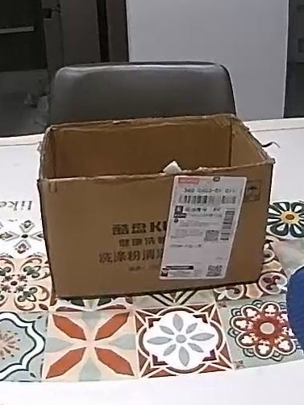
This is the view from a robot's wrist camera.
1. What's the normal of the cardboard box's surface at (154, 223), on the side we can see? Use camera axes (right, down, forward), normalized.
(0.12, 0.51, -0.85)
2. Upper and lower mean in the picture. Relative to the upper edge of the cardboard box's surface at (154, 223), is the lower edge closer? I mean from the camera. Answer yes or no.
no
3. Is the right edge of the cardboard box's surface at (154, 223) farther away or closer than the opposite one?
farther away
